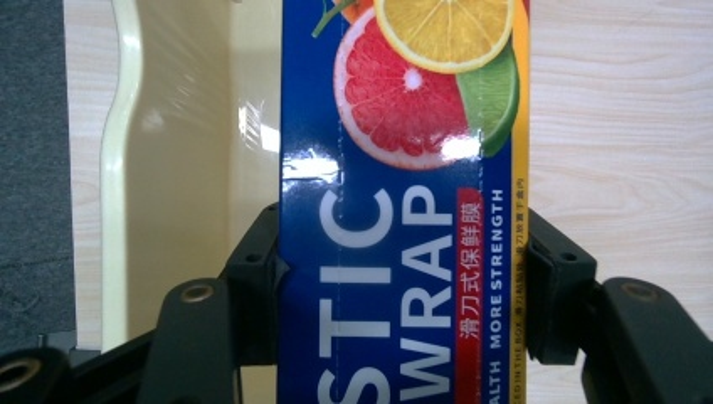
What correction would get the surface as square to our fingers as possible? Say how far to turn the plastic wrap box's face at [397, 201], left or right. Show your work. Normal (right, down, forward): x=0.02, y=-0.02, z=-1.00
Fingers: x=0.00, y=-0.30, z=0.95
Result: Turn it left by 1 degree.
